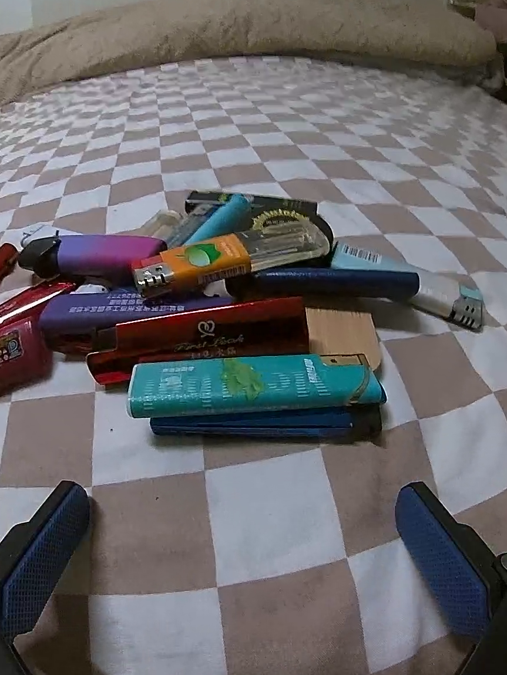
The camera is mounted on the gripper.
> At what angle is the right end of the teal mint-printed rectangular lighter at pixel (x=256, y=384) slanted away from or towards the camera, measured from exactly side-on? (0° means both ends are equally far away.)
away by 4 deg
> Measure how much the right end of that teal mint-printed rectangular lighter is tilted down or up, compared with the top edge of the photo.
up by 3 deg
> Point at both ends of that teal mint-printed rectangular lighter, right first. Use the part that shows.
(x=384, y=377) and (x=127, y=391)
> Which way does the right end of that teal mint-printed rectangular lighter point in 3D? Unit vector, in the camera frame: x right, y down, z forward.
[1.00, -0.05, 0.07]
